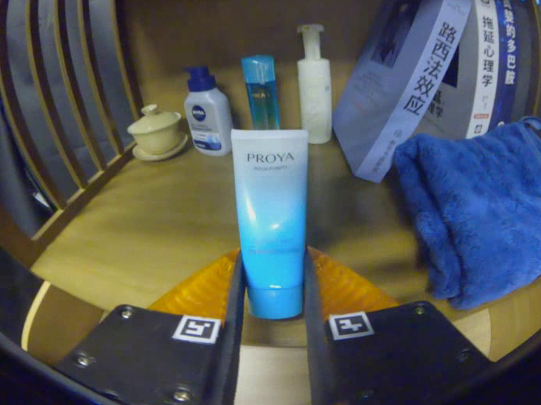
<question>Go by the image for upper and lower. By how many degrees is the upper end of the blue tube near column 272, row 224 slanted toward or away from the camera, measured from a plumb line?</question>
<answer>away by 29 degrees</answer>
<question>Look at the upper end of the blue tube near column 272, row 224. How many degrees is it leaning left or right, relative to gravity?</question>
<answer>right by 7 degrees</answer>
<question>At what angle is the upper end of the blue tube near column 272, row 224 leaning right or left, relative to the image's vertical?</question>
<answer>left by 4 degrees</answer>
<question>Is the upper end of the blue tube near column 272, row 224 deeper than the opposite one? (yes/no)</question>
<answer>no</answer>
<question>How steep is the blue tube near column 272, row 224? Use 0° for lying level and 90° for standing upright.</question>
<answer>61 degrees</answer>
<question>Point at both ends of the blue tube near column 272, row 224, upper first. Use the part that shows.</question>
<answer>column 266, row 128 and column 278, row 318</answer>
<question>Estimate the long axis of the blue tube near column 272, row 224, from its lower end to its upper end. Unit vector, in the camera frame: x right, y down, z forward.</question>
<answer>x=-0.05, y=-0.97, z=-0.23</answer>
